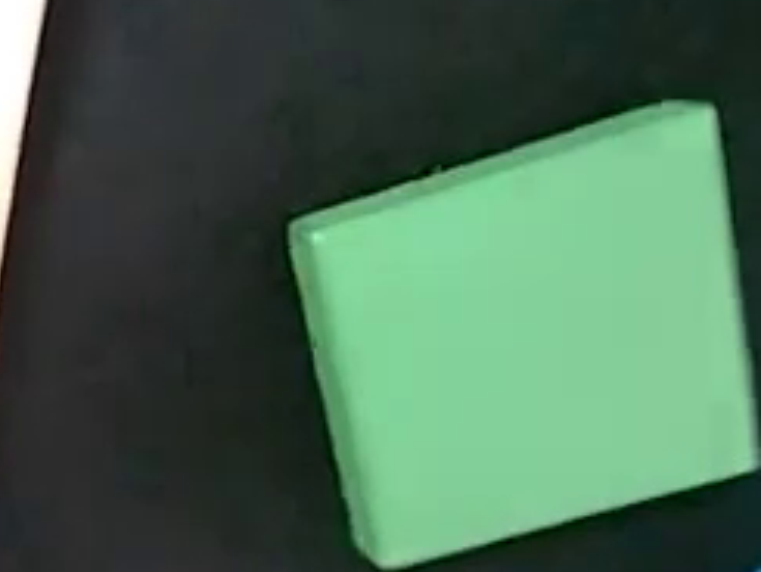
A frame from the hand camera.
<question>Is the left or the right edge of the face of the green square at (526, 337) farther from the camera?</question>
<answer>the right edge</answer>
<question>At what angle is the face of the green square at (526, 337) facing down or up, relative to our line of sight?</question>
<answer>down by 17°</answer>
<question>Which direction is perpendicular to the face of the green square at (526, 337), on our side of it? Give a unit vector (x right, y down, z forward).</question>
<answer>[0.30, 0.24, -0.93]</answer>
